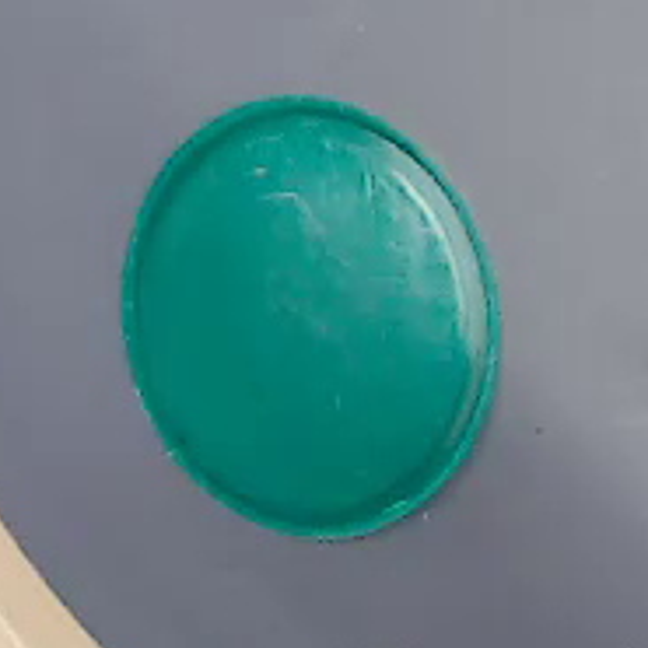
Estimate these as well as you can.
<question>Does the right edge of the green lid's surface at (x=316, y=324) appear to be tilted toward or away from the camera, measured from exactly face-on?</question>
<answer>Toward</answer>
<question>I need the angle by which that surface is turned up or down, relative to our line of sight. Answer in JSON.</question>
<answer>{"direction": "none", "degrees": 0}</answer>
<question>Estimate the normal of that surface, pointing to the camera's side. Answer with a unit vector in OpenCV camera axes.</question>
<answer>[-0.40, 0.01, -0.92]</answer>
